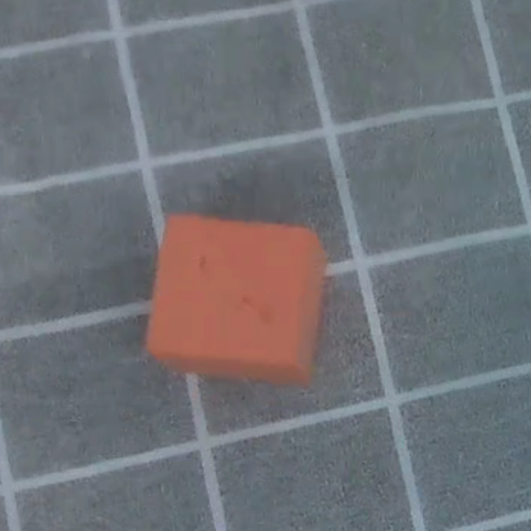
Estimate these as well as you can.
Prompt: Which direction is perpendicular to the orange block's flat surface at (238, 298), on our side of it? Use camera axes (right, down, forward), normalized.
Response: x=-0.07, y=-0.24, z=-0.97

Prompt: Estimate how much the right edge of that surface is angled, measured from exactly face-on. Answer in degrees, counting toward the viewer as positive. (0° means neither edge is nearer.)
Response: 5

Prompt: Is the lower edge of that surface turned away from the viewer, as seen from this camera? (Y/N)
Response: N

